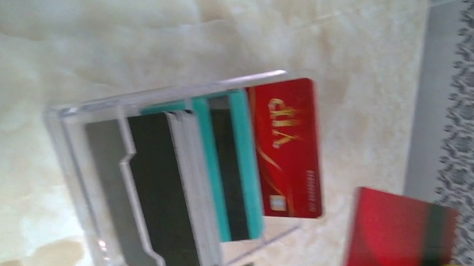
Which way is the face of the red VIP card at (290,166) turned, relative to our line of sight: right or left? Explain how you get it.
Normal (right, down, forward): [-0.32, 0.25, -0.91]
Result: left
